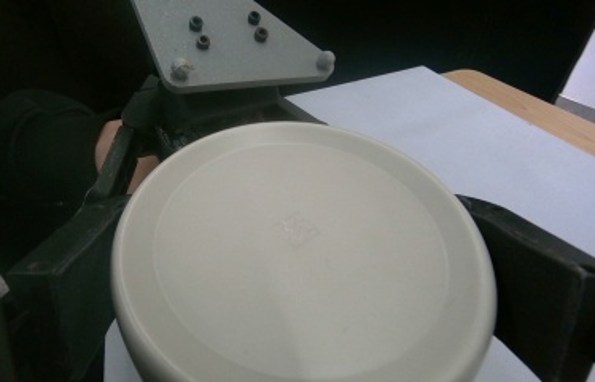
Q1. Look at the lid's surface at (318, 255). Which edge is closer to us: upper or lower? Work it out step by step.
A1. Normal (right, down, forward): x=0.12, y=-0.65, z=-0.75
Result: lower

